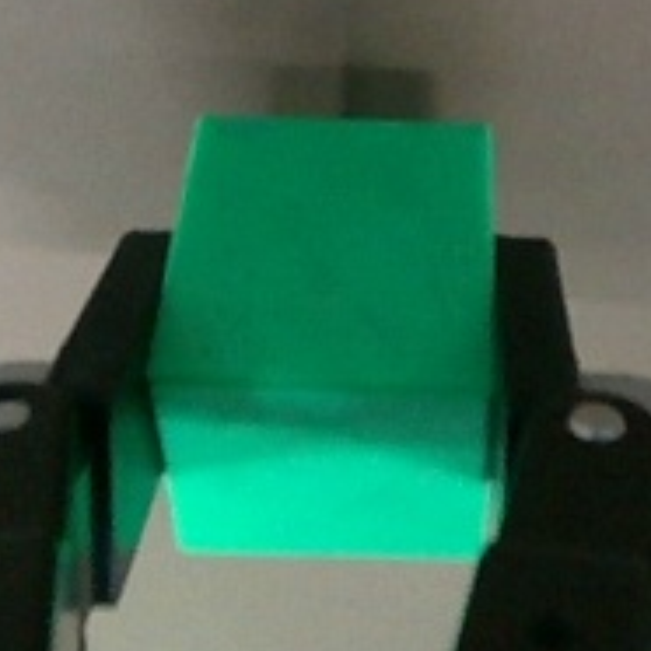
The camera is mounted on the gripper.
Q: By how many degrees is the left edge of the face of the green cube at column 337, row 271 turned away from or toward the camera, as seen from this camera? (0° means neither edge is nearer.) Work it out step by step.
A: Normal (right, down, forward): (-0.06, -0.57, -0.82)
Result: Away by 4°
